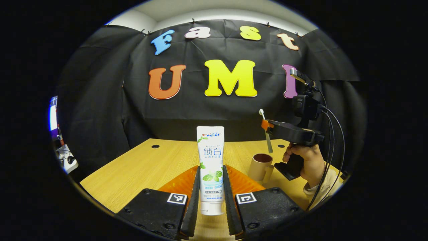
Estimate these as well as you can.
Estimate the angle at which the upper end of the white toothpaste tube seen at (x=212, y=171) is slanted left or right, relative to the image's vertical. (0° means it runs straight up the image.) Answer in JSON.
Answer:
{"direction": "left", "degrees": 1}
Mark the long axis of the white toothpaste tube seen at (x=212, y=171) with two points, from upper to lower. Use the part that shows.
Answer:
(x=211, y=126) and (x=213, y=215)
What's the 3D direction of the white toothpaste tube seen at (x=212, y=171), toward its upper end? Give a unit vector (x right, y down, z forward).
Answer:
(-0.03, -0.90, 0.44)
